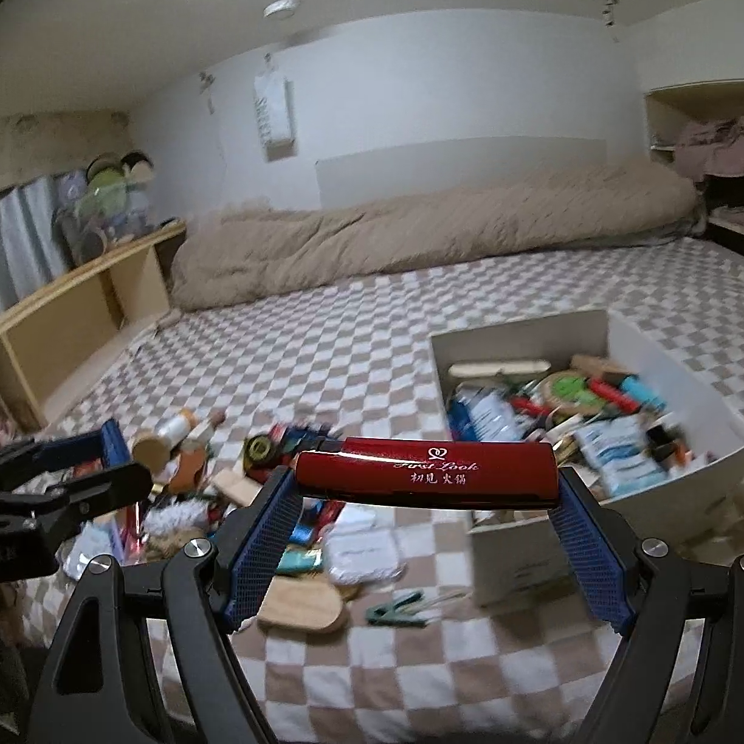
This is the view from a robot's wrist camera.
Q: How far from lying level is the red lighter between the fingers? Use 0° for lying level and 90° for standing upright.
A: 9 degrees
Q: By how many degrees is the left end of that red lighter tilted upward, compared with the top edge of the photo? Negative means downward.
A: 2
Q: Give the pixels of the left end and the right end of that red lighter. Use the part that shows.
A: column 295, row 466 and column 558, row 477
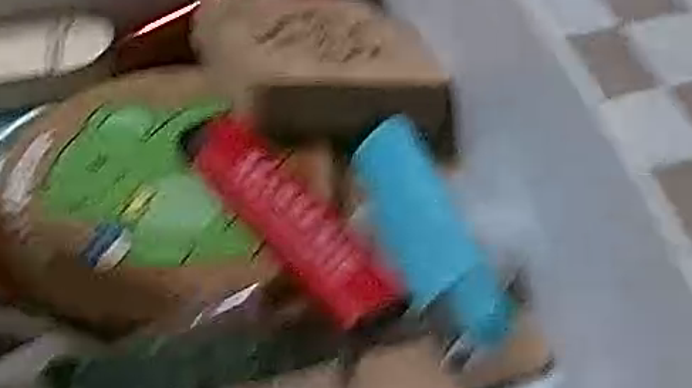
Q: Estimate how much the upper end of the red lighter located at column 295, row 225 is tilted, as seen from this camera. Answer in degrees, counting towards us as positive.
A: -35
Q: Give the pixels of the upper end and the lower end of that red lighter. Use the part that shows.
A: column 201, row 127 and column 385, row 325
